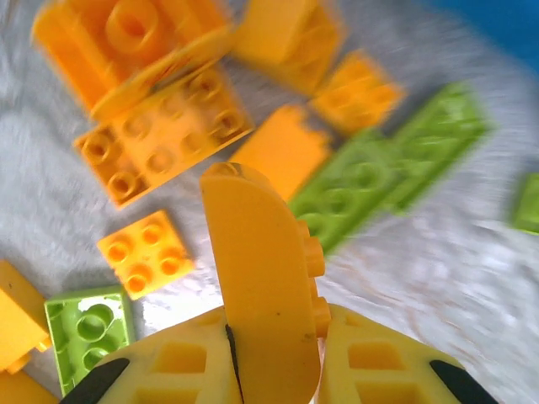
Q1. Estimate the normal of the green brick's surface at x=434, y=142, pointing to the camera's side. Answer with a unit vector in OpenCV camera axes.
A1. (0.15, 0.16, -0.98)

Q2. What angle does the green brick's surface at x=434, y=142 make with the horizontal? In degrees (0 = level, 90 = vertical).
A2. 1 degree

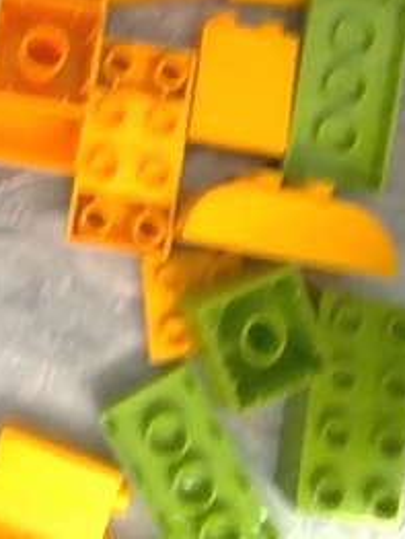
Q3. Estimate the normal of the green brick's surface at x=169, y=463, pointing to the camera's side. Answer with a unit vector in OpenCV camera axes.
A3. (0.17, 0.12, -0.98)

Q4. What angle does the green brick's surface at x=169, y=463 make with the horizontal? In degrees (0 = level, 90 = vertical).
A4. 4 degrees

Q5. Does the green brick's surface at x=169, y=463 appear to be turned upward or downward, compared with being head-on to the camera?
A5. down

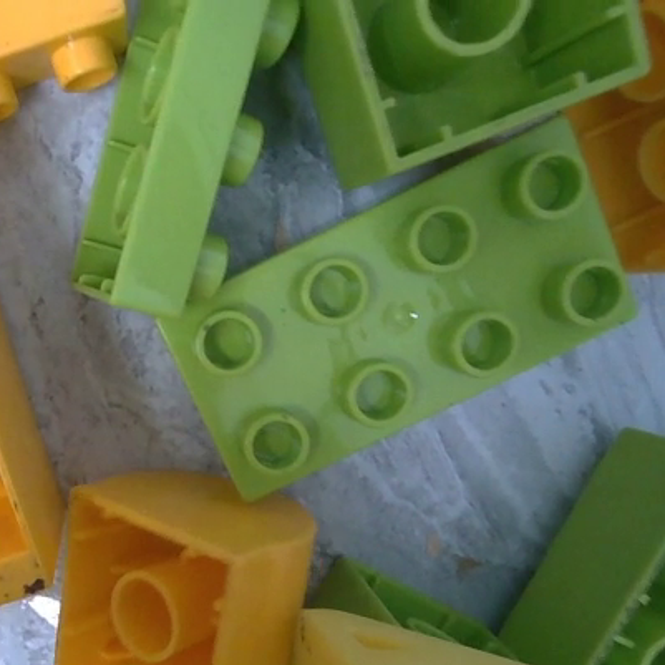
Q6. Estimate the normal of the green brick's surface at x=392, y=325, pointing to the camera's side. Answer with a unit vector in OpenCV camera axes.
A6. (0.30, 0.09, -0.95)

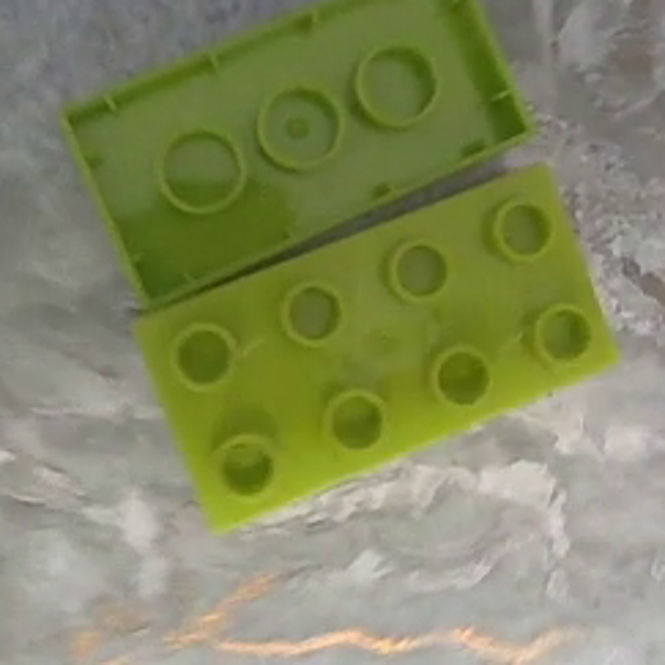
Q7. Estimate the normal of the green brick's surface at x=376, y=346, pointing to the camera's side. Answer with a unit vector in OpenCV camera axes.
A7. (0.12, 0.05, -0.99)

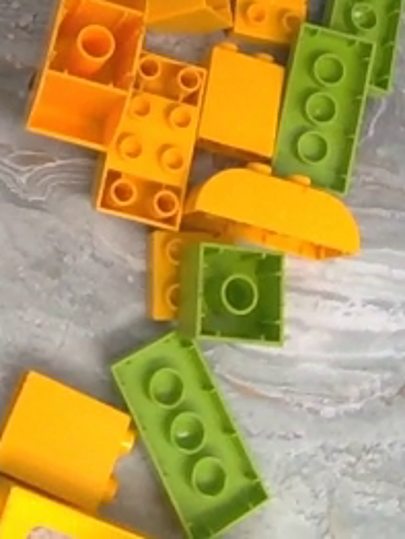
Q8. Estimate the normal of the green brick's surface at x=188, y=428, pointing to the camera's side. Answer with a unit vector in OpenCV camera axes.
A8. (0.29, -0.05, -0.96)

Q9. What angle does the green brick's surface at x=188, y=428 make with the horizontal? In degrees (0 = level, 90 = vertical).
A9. 4 degrees

